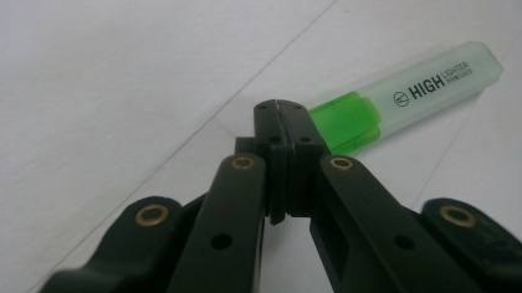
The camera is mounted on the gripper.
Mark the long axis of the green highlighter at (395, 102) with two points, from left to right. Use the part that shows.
(320, 136) and (496, 56)

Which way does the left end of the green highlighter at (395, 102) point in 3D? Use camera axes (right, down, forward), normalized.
(-0.89, 0.39, -0.22)

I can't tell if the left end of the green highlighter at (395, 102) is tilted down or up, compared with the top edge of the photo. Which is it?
down

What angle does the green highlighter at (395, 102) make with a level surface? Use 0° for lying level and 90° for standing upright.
2 degrees

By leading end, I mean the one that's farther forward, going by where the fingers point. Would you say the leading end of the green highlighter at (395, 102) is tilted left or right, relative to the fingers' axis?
right

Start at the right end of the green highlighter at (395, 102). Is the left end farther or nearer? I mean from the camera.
nearer

